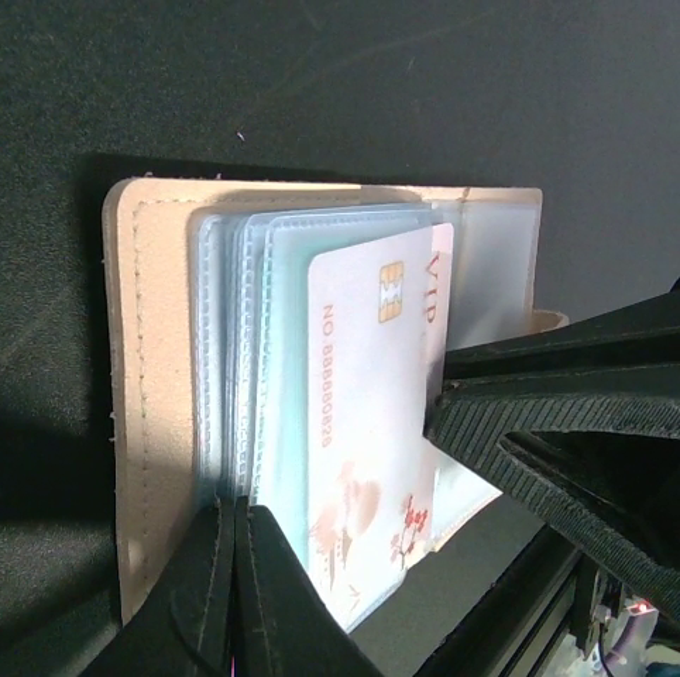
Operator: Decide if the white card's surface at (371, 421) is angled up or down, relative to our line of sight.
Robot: Down.
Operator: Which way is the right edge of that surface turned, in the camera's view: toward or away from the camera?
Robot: Away.
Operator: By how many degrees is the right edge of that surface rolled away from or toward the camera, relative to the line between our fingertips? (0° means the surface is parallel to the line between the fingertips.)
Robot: Away by 44°.
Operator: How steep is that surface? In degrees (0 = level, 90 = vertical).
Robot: 1°.
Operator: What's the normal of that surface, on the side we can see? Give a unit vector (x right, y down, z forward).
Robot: x=0.81, y=0.16, z=-0.57
